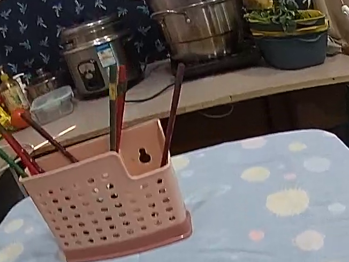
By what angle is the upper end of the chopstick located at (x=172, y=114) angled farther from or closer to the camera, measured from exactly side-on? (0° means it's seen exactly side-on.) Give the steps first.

Ends: upper (x=181, y=62); lower (x=163, y=165)
Axis, lower to upper (right, down, forward): [0.19, -0.98, -0.08]
Result: Closer to the camera by 2 degrees.

